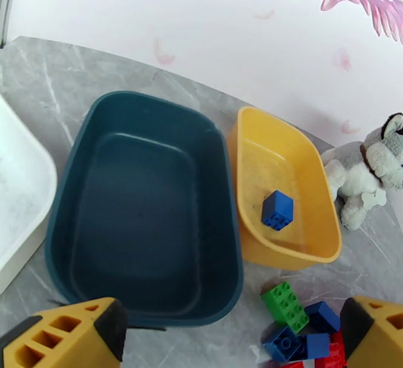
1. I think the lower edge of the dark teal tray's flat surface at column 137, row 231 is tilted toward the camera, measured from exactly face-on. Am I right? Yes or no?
yes
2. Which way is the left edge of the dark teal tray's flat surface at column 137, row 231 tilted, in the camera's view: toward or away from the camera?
toward the camera
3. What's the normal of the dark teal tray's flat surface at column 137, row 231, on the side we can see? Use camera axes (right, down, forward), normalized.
[0.41, -0.55, -0.73]
